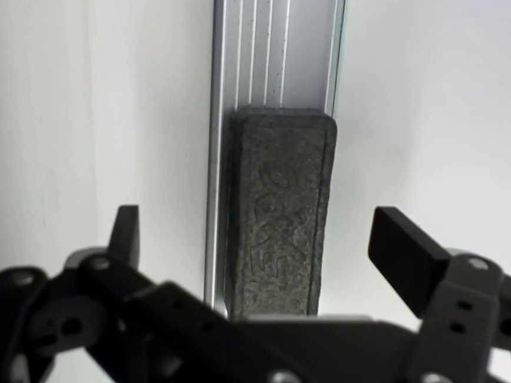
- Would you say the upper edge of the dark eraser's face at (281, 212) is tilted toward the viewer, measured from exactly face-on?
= yes
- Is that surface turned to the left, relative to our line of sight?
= no
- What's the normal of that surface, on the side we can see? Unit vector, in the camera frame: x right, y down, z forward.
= (0.22, 0.27, -0.94)
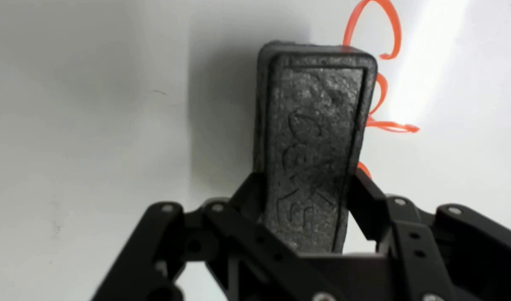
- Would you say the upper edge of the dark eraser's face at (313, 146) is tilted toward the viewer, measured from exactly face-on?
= yes
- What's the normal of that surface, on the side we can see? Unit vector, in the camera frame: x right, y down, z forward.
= (0.08, 0.33, -0.94)
